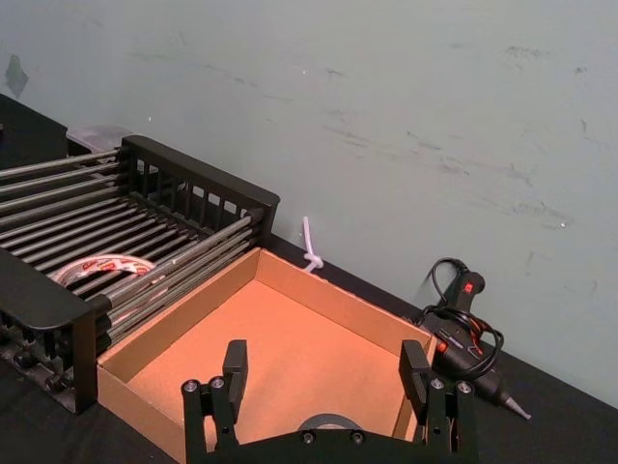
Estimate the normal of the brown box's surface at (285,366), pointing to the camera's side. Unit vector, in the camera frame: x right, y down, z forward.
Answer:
x=0.25, y=-0.85, z=-0.47
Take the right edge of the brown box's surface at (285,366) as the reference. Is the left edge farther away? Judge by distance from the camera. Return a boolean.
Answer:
false
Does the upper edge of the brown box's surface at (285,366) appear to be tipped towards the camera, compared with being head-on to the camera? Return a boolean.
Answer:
false
